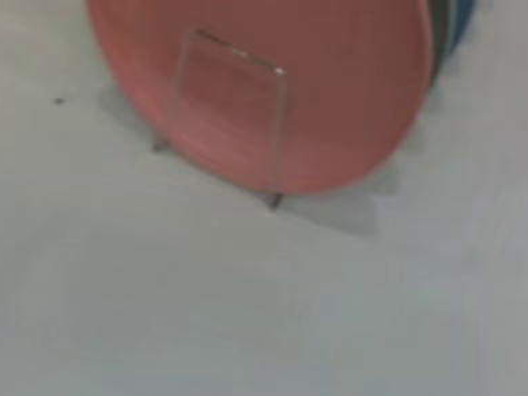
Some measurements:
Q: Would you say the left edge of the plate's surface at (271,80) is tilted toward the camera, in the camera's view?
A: Nope
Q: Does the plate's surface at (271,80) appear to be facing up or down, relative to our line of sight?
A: Down
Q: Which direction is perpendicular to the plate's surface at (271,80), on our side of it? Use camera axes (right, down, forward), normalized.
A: (-0.44, 0.65, -0.62)
